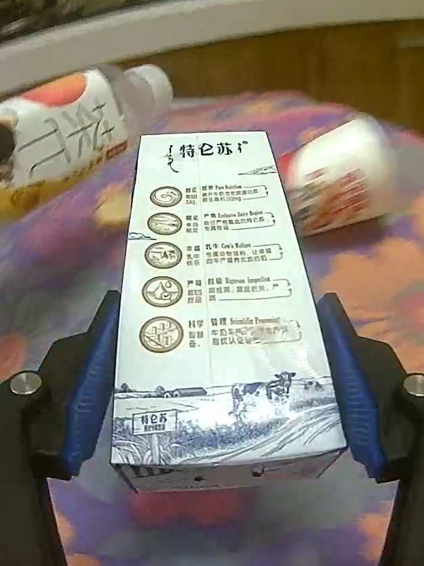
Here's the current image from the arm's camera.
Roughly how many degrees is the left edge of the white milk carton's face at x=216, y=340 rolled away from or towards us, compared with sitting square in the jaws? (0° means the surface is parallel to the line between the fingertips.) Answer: 0°.
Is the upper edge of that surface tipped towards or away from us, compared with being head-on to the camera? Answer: Away.
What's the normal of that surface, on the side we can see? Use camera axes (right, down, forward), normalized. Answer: x=-0.02, y=-0.62, z=-0.78
